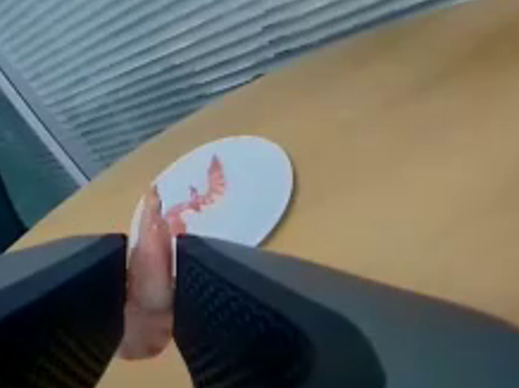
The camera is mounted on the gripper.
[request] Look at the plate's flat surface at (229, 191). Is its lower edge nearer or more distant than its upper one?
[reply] nearer
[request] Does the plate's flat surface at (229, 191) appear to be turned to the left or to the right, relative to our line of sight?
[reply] left
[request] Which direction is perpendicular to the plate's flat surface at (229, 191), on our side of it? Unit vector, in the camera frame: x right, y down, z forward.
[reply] x=-0.40, y=-0.61, z=-0.69
